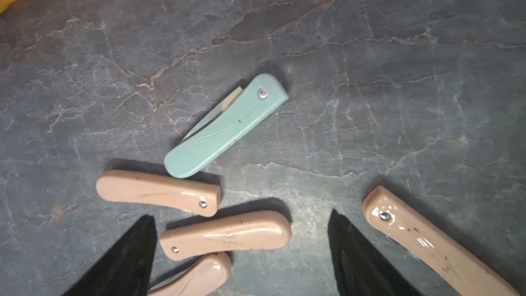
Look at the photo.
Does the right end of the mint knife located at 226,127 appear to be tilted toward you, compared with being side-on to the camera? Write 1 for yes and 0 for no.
1
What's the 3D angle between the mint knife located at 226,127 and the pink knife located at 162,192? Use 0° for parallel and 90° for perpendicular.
43°
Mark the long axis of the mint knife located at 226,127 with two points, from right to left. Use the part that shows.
279,82 and 170,176
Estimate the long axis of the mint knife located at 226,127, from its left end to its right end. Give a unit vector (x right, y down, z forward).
x=0.77, y=-0.55, z=-0.33
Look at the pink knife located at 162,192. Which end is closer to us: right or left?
Right
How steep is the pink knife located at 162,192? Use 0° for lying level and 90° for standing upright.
1°
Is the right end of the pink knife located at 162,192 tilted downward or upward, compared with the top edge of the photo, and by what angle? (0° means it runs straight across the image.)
Down by 10°
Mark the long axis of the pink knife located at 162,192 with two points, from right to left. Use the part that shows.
220,202 and 97,180
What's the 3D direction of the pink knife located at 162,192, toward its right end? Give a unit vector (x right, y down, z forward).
x=0.99, y=0.10, z=-0.07
